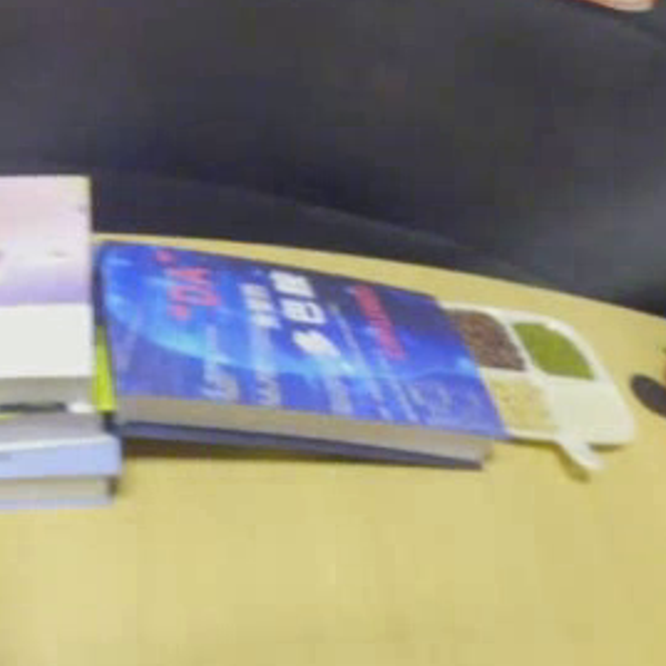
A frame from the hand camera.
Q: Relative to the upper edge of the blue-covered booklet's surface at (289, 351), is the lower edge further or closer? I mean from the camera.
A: Closer.
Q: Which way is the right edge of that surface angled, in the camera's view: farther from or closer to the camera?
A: Farther from the camera.
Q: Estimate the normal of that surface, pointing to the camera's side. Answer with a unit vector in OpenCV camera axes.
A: (0.39, -0.75, -0.53)
